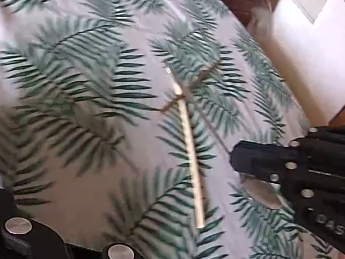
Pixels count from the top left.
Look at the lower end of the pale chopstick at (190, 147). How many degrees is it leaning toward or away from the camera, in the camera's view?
33° toward
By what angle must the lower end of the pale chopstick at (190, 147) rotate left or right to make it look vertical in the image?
turn it 10° left
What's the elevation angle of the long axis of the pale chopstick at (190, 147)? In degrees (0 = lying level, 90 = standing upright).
2°
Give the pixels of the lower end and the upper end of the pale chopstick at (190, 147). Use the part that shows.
(200, 229) and (172, 66)
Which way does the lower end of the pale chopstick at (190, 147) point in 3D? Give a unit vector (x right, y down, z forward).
[0.17, 0.80, -0.57]
